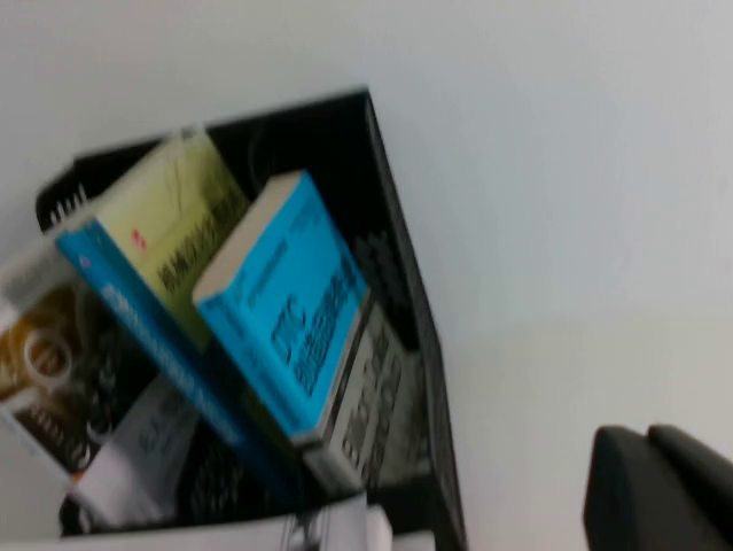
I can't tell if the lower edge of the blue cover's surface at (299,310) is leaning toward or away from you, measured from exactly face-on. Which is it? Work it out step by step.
Normal (right, down, forward): (0.89, -0.29, -0.34)
Result: toward me
